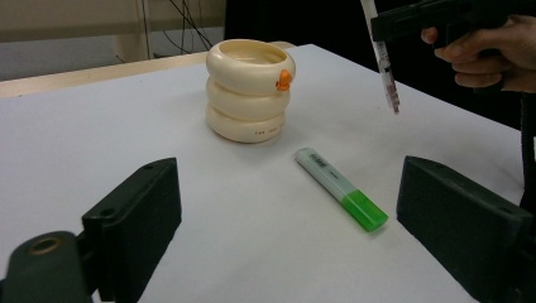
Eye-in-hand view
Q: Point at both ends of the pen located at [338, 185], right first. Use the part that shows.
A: [380, 226] and [299, 148]
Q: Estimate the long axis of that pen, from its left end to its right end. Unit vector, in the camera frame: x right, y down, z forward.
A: x=0.53, y=0.58, z=-0.62
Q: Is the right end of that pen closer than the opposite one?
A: yes
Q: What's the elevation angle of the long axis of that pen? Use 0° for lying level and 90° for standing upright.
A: 1°
